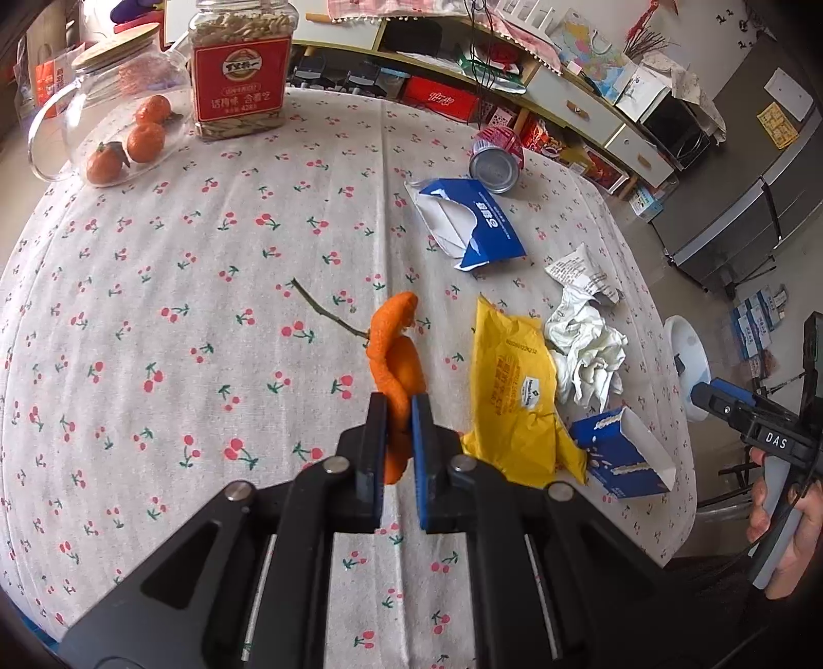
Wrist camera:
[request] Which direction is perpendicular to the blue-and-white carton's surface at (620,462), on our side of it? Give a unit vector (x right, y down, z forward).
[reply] [-0.58, 0.64, -0.50]
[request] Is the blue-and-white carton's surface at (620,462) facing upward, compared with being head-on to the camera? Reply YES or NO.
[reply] NO
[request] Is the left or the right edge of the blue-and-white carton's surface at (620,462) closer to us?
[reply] right
